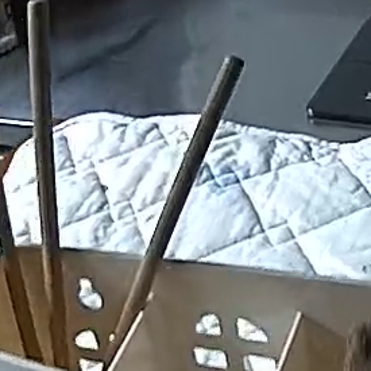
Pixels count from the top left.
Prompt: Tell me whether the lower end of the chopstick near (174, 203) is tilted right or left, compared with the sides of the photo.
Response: left

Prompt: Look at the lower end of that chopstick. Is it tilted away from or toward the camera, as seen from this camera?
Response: away from the camera

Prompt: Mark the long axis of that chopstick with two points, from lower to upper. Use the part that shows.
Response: (115, 352) and (236, 56)

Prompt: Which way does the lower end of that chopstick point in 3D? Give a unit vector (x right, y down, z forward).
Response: (-0.35, 0.85, 0.39)

